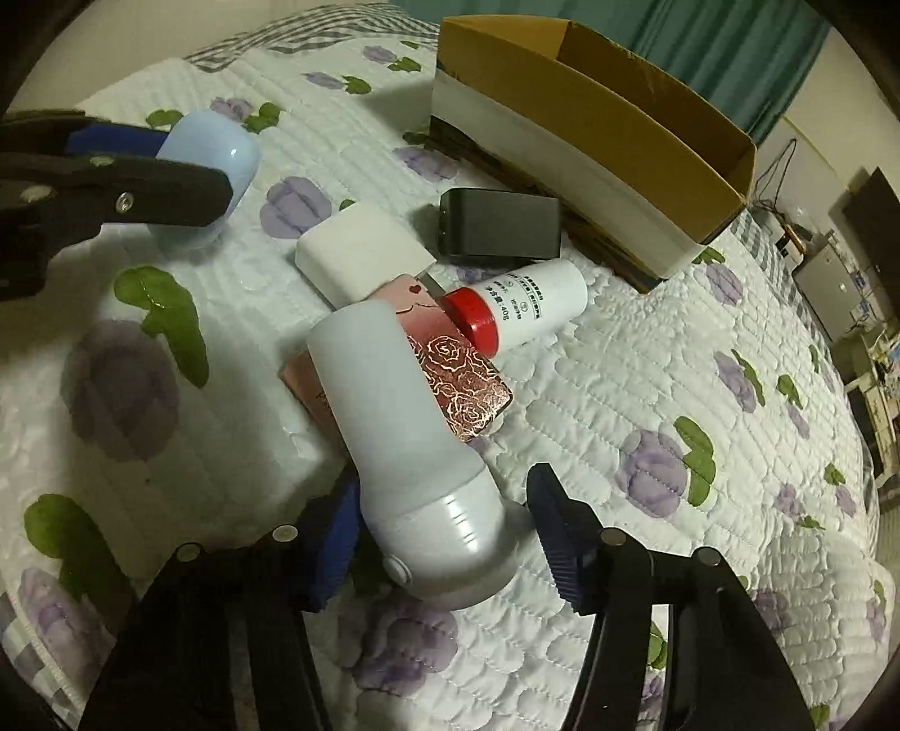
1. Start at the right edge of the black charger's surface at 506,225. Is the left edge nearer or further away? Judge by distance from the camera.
nearer
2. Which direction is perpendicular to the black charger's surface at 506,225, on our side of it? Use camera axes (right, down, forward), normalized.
[0.16, 0.32, -0.93]
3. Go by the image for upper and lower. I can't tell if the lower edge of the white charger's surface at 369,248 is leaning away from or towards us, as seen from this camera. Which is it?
towards us
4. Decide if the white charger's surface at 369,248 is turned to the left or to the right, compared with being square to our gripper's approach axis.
to the right
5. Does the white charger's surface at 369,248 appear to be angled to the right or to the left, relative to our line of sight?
to the right
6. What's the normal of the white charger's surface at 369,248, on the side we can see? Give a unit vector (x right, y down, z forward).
[0.35, -0.31, -0.88]
